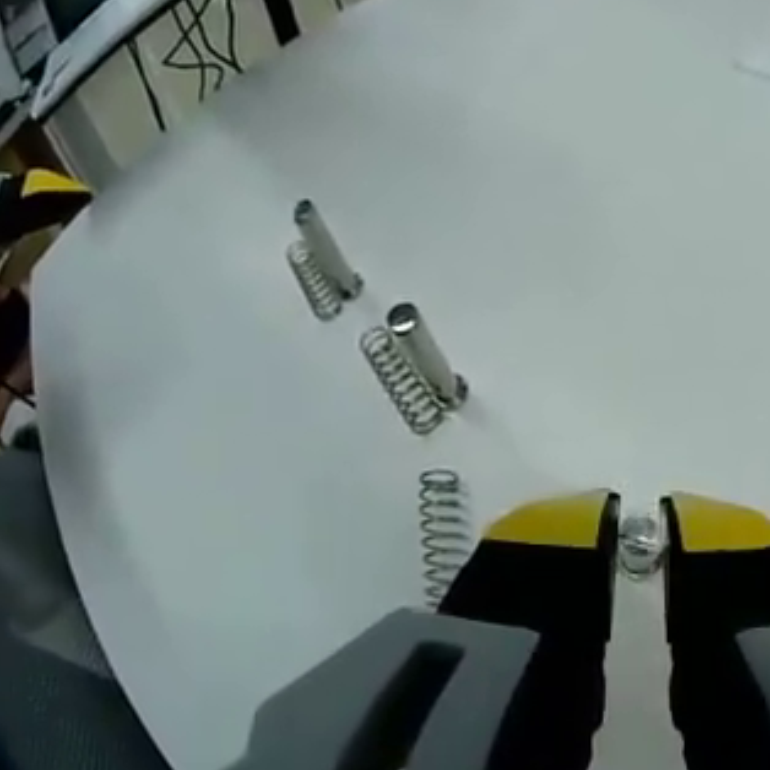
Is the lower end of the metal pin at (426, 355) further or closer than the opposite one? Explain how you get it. Ends: lower (460, 403); upper (394, 306)
Axis, upper to lower (right, down, forward): [0.41, 0.46, 0.79]
Result: further
